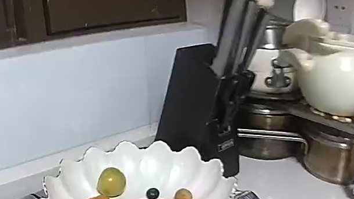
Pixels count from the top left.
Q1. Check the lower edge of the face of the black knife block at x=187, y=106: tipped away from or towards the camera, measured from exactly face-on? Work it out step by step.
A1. Normal (right, down, forward): (-0.74, 0.19, -0.65)
Result: Away.

